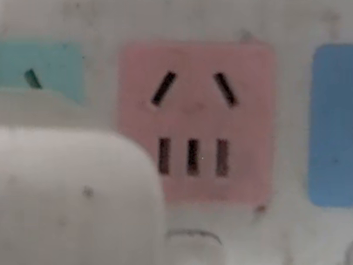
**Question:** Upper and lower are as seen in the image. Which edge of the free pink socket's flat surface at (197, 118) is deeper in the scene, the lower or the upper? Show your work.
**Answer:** Normal (right, down, forward): x=0.22, y=0.24, z=-0.95
Result: lower

